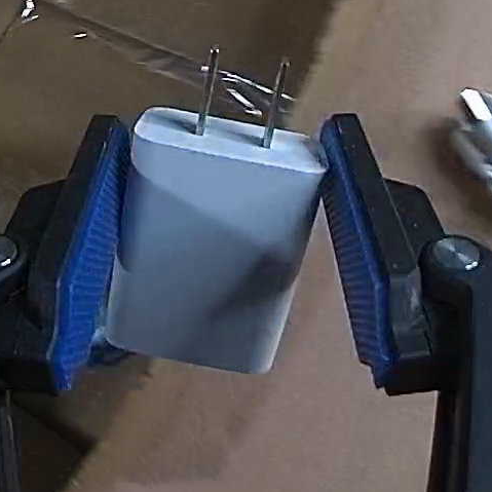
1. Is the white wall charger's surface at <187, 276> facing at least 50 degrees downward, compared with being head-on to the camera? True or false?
False
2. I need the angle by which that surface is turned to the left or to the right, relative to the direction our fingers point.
To the left by 7 degrees
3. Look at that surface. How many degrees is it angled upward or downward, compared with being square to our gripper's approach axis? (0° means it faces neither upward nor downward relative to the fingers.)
Upward by 7 degrees
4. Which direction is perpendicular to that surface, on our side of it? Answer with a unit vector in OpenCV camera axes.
x=-0.09, y=0.53, z=-0.84
